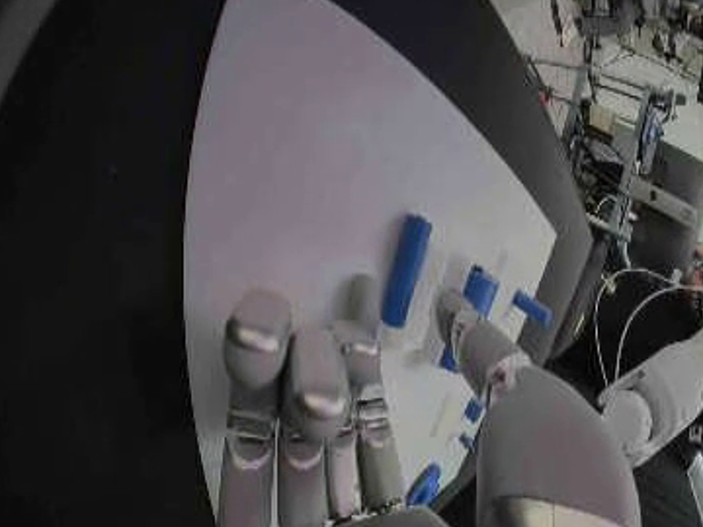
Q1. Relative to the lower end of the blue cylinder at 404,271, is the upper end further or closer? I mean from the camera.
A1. closer

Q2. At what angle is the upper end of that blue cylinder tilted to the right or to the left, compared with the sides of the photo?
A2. 16 deg to the right

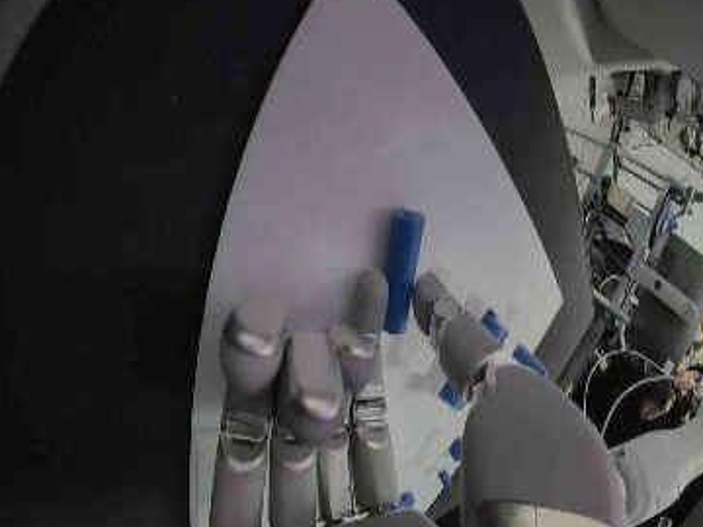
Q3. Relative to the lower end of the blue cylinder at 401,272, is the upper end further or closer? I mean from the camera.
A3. closer

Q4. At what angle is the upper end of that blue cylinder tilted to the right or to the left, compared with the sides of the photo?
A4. 7 deg to the right

